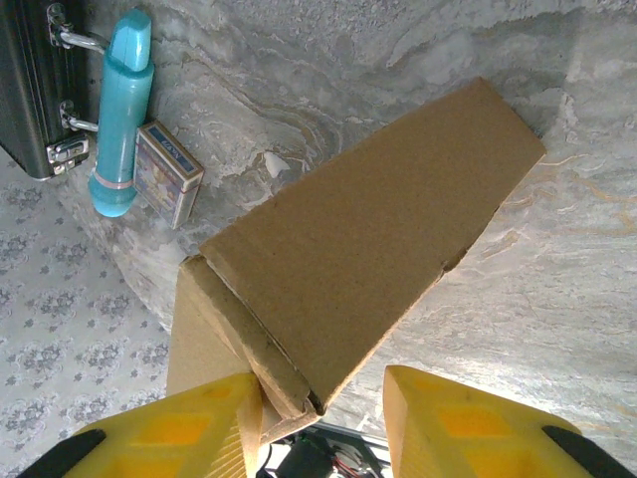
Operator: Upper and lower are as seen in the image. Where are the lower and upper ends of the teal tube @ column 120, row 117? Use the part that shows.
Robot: column 107, row 216 and column 134, row 8
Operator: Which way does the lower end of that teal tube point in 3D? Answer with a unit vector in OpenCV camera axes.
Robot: (-0.47, 0.46, 0.75)
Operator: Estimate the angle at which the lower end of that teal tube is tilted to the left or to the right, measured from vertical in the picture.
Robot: 7° to the left
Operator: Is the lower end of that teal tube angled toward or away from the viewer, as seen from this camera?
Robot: Away from the viewer
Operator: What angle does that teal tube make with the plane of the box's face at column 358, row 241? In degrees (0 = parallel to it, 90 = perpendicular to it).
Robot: 83°
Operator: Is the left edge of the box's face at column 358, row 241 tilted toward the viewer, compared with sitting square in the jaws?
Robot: Yes
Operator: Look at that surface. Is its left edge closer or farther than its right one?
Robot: Closer
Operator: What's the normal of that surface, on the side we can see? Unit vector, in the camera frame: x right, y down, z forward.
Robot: (0.41, -0.38, -0.83)
